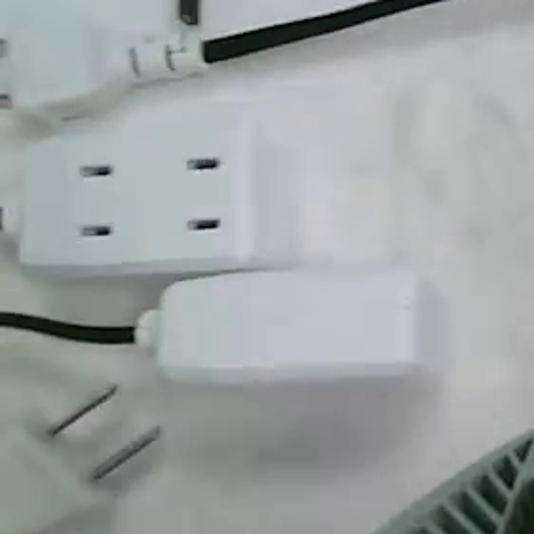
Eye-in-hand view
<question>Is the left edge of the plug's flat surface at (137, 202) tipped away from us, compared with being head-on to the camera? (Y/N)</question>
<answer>Y</answer>
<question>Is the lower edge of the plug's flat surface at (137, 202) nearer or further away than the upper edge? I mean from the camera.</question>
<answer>Nearer</answer>
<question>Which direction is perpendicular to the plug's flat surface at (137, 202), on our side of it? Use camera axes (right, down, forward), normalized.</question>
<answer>(-0.42, -0.13, -0.90)</answer>
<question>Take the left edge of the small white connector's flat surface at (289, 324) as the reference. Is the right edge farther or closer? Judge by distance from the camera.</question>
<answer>Closer</answer>
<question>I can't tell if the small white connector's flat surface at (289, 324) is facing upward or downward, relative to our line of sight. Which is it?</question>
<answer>Up</answer>
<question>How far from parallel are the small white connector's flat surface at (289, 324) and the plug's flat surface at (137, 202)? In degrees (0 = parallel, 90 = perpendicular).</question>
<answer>4°</answer>
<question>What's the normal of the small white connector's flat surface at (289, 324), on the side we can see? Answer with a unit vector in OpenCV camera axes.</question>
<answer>(-0.41, -0.20, -0.89)</answer>
